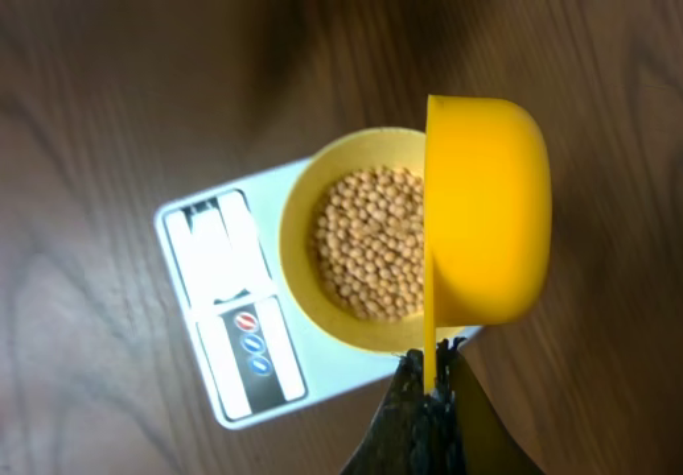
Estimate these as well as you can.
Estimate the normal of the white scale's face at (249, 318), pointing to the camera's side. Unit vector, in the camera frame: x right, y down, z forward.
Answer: [-0.15, -0.02, -0.99]
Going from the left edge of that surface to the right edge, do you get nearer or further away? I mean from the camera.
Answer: Nearer
